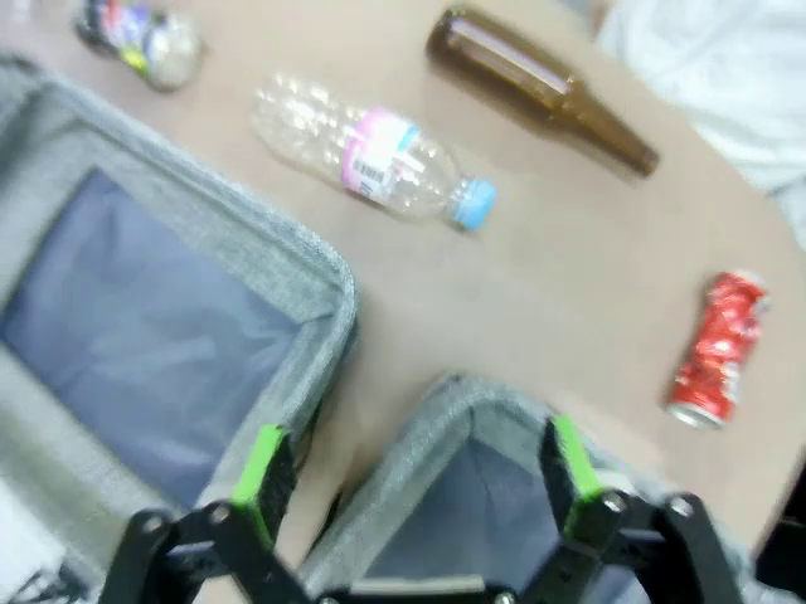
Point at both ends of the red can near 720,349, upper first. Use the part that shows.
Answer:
744,272 and 689,424
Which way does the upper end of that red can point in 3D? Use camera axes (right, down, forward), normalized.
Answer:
[0.47, -0.88, 0.07]
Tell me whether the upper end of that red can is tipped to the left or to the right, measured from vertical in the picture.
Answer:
to the right
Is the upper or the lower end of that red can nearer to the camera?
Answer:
the lower end
